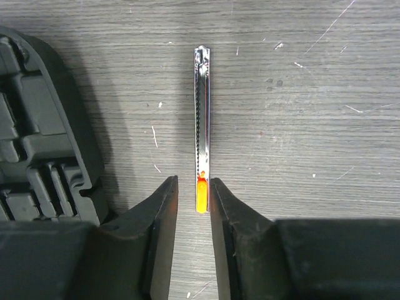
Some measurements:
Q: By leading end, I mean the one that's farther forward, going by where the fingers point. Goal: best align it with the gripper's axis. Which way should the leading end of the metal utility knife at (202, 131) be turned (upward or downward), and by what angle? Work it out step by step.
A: Ends: upper (201, 45); lower (203, 212)
Axis, lower to upper (right, down, forward): [-0.01, -0.95, -0.32]
Fingers: [-0.01, -0.76, 0.65]
Result: Turn it down by 59°
